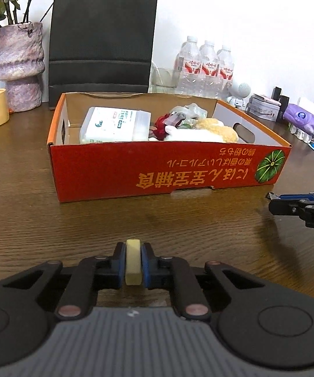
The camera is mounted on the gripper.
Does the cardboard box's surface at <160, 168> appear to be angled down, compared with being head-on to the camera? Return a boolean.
True
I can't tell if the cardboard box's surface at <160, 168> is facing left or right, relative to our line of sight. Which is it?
Right.
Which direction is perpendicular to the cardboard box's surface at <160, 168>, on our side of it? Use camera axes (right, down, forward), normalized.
(0.30, 0.65, -0.70)
